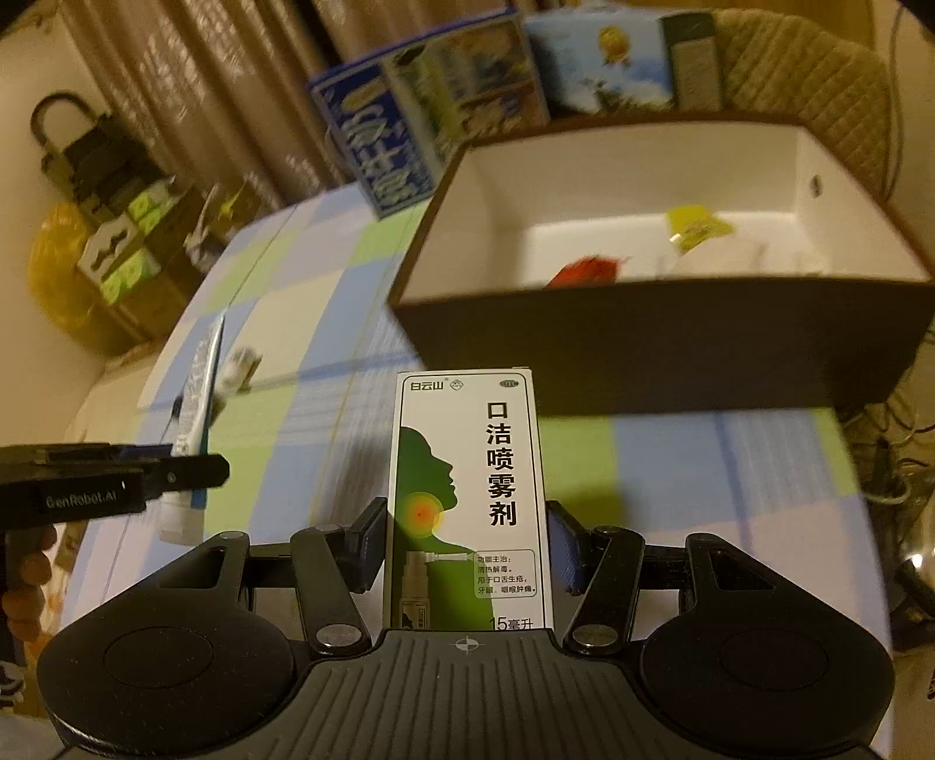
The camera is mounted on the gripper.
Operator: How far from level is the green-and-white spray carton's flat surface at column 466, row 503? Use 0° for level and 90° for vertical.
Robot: 17°
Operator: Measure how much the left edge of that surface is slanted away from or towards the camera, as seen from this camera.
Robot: away from the camera by 2°
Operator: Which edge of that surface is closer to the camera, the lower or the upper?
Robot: the lower edge
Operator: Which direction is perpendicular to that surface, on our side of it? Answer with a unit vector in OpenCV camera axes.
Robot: (-0.03, -0.57, -0.82)
